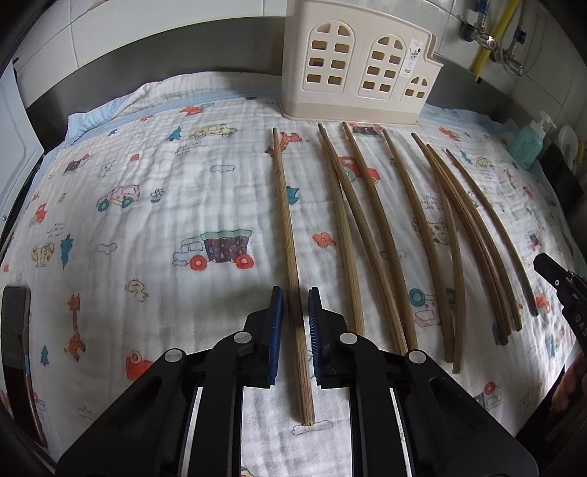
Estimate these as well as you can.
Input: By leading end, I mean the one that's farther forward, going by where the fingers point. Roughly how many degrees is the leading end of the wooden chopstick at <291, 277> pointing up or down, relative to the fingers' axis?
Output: up by 44°
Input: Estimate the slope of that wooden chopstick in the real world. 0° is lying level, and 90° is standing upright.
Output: 0°
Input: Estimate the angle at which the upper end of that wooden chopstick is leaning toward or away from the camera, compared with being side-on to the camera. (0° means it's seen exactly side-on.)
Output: away from the camera by 32°
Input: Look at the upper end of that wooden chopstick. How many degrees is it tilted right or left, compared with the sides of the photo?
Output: left by 7°
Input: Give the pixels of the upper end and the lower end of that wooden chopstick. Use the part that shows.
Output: <275, 127> and <311, 425>
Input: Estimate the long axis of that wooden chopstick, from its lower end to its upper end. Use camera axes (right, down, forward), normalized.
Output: (-0.11, -0.86, 0.49)
